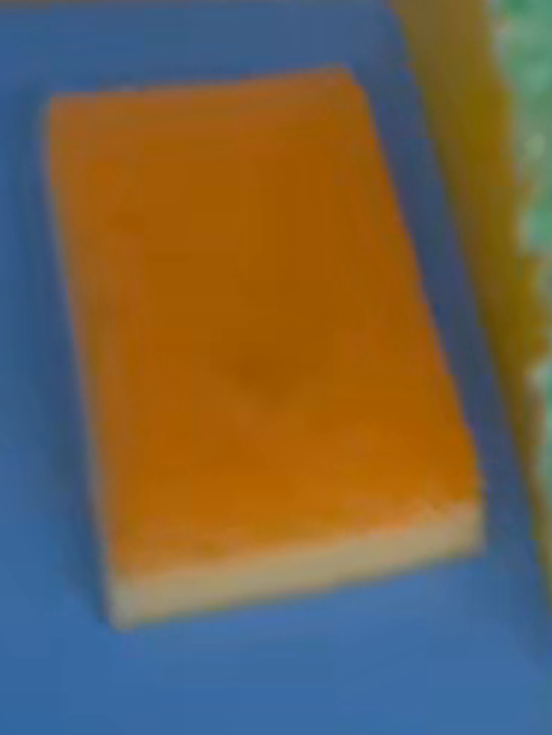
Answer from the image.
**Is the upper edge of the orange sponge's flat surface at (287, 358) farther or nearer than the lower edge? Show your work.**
Normal (right, down, forward): [0.05, -0.63, -0.77]
Result: farther

